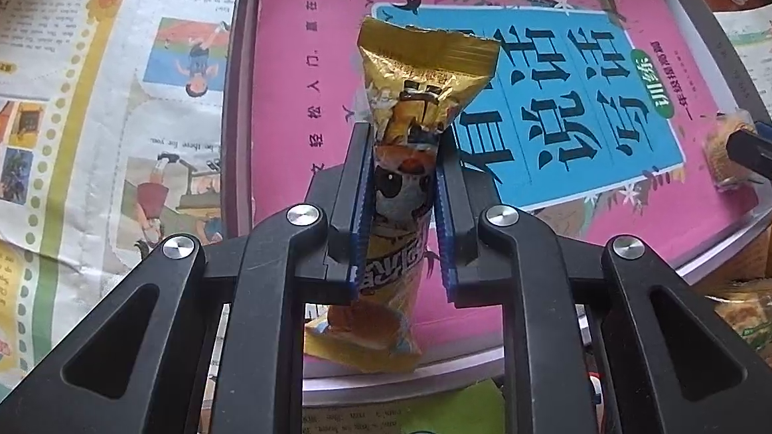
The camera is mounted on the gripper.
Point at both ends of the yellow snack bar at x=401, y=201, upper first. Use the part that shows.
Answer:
x=427, y=26 and x=373, y=371
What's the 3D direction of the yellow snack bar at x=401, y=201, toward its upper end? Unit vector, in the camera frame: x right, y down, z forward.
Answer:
x=0.14, y=-0.92, z=-0.37
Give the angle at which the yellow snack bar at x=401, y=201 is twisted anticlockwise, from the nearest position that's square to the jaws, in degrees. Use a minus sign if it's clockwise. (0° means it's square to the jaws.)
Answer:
-8
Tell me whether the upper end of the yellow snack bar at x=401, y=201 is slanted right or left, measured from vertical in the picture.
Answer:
Right
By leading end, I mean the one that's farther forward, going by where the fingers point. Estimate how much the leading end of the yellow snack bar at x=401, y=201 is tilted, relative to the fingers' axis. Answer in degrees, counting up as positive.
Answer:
70
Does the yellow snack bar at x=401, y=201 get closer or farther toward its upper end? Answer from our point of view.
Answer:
Closer
